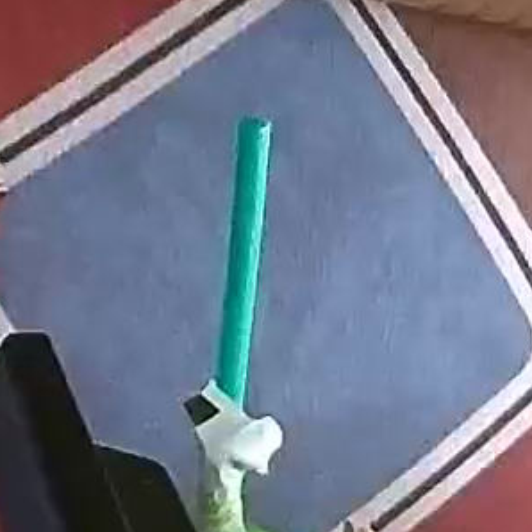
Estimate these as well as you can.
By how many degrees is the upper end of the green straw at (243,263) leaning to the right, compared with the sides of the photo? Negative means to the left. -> 5
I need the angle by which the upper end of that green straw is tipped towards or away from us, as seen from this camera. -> Towards by 23°
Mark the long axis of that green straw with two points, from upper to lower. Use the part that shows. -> (254,116) and (228,408)
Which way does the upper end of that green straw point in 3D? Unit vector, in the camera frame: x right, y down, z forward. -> [0.08, -0.92, -0.38]
